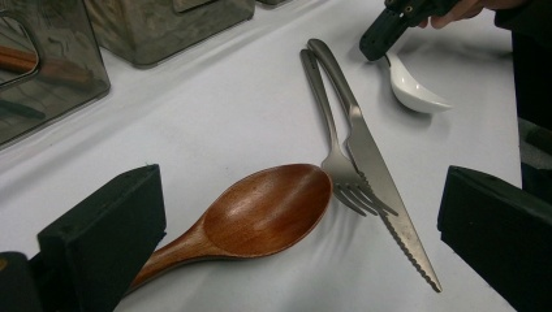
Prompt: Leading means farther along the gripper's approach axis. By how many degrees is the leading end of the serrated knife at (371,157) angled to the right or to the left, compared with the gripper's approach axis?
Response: 9 degrees left

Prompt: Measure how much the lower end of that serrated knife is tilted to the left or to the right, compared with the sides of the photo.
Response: 23 degrees right

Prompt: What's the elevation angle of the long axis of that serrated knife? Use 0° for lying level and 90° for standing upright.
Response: 1 degree

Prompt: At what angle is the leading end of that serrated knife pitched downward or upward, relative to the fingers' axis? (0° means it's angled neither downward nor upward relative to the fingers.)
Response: 33 degrees up

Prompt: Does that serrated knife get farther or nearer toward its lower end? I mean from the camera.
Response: nearer

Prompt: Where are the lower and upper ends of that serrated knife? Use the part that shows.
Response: (430,294) and (317,35)

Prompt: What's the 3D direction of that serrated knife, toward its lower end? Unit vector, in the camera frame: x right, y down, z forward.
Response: (0.13, 0.77, -0.62)

